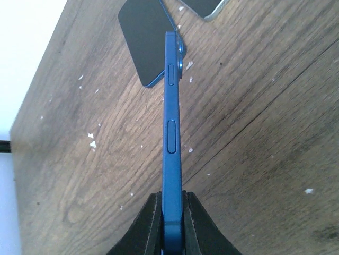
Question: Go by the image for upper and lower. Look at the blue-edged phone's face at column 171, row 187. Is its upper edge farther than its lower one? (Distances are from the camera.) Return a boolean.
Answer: True

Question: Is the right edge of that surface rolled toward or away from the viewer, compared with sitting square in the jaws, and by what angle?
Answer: Away from the viewer by 2°

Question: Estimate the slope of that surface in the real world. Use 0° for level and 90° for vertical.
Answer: 45°

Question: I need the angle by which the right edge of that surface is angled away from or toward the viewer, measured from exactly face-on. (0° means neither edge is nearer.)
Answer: Away from the viewer by 1°

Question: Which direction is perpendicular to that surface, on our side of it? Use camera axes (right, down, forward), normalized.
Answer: x=0.01, y=-0.52, z=-0.85

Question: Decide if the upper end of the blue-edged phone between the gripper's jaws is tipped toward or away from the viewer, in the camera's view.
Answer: Away from the viewer

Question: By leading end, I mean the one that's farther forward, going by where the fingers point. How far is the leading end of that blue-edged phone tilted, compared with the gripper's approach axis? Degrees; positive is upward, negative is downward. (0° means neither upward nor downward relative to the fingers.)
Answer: 34

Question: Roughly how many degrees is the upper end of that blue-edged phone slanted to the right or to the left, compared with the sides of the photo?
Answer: 0°

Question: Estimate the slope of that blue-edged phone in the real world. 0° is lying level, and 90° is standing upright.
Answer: 16°

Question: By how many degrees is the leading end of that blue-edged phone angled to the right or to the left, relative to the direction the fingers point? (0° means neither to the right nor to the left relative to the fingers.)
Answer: To the right by 1°

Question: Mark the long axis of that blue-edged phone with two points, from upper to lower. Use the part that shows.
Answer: column 172, row 31 and column 171, row 254

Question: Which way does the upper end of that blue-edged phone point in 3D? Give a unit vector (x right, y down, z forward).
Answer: x=0.01, y=-0.86, z=0.52

